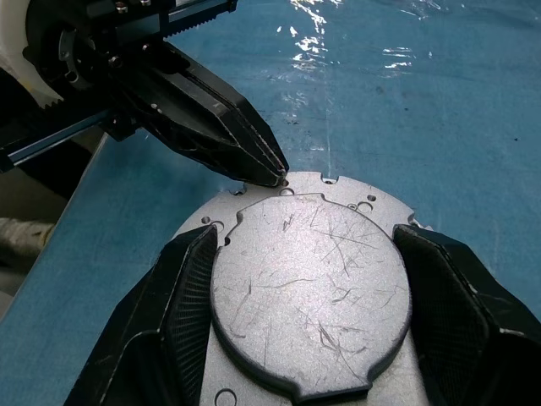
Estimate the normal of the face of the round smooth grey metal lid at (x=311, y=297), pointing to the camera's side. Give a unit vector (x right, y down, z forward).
(-0.01, -0.70, -0.71)

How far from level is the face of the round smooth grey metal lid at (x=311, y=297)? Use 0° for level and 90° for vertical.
8 degrees

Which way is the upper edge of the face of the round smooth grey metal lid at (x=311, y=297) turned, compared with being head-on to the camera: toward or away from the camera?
Away

